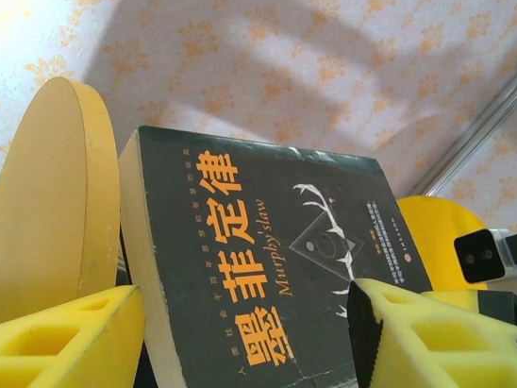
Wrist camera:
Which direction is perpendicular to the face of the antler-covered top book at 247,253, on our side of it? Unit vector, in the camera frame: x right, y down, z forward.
(0.54, -0.46, -0.70)
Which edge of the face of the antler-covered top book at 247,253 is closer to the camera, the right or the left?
left
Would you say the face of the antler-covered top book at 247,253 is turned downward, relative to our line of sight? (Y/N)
N
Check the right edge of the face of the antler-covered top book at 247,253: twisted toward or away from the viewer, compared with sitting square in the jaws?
away
